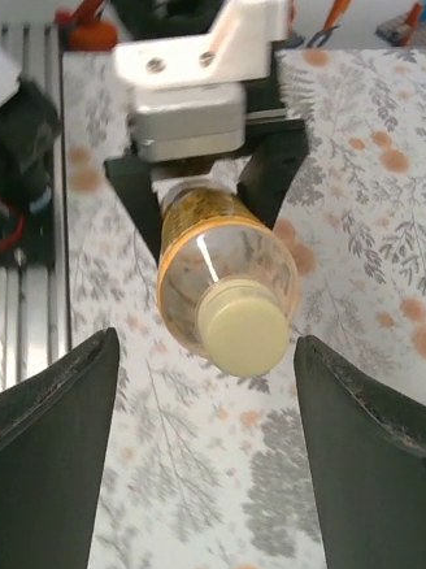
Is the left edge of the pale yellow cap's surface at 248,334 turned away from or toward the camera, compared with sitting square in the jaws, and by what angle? Toward by 7 deg
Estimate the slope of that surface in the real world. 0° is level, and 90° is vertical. 44 deg
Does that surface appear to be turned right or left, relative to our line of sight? Right
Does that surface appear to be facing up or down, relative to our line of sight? Down
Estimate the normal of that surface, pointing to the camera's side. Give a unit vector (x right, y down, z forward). (0.11, 0.27, -0.96)
